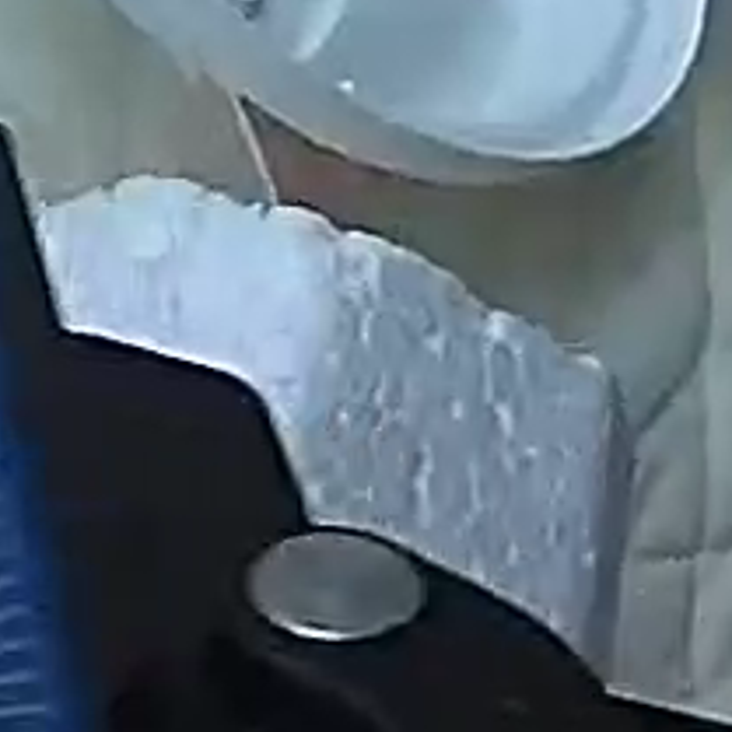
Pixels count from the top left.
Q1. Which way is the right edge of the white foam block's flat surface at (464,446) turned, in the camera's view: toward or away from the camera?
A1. away

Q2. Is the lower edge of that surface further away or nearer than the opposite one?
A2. nearer

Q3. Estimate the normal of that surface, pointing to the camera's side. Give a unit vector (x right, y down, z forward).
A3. x=0.64, y=-0.15, z=-0.76

